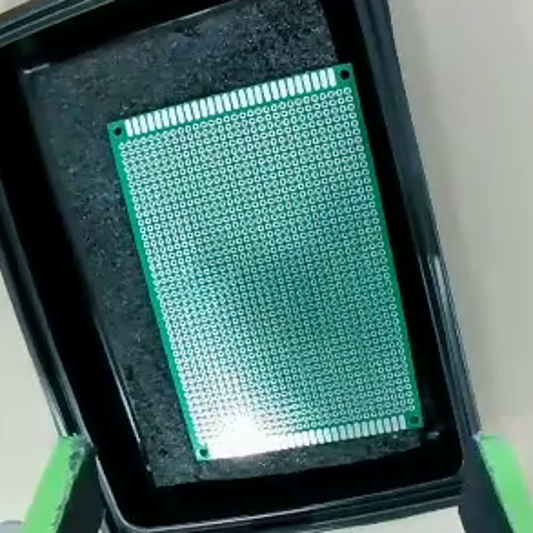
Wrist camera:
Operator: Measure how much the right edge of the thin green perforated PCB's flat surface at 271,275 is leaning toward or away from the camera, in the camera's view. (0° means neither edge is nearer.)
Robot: Toward by 9 degrees.
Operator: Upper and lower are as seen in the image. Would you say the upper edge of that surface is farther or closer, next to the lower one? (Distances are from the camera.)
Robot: Closer.
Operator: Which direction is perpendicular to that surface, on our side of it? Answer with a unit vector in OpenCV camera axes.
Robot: (-0.16, 0.24, -0.96)
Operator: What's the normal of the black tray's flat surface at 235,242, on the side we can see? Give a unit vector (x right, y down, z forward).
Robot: (-0.17, 0.24, -0.96)
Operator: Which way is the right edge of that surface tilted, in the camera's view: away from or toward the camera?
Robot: Toward.
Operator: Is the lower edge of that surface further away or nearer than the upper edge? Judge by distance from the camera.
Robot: Further away.
